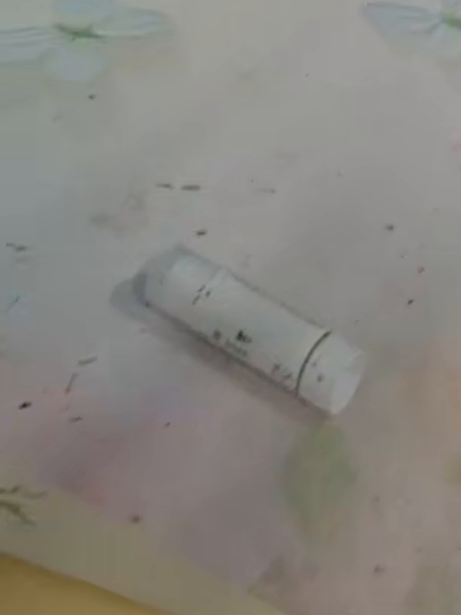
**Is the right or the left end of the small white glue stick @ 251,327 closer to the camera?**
Right

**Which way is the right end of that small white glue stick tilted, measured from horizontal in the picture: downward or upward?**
Down

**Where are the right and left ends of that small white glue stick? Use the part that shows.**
356,390 and 146,264

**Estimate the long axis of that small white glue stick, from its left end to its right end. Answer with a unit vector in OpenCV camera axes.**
[0.78, 0.46, -0.42]

